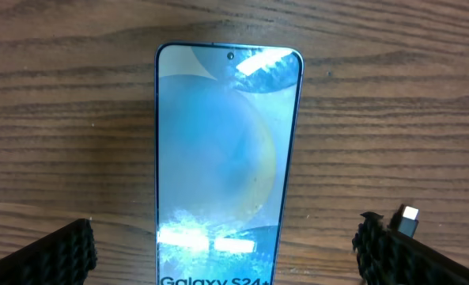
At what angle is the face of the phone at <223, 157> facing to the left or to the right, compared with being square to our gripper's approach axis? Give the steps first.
Normal (right, down, forward): x=0.13, y=0.25, z=-0.96
Fingers: x=-0.05, y=-0.44, z=0.90
Result: 4 degrees right.

